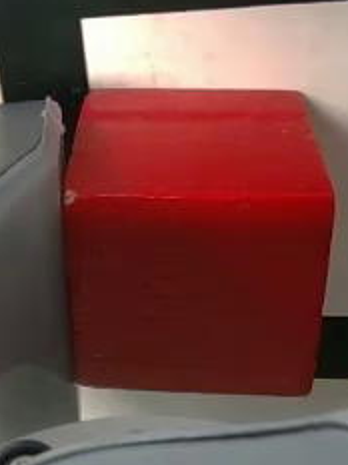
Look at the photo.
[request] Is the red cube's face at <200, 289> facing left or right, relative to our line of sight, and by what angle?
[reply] Right by 1°.
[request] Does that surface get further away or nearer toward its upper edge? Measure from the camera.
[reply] Nearer.
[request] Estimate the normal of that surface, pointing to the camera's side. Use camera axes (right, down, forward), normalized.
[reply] (-0.01, 0.49, -0.87)
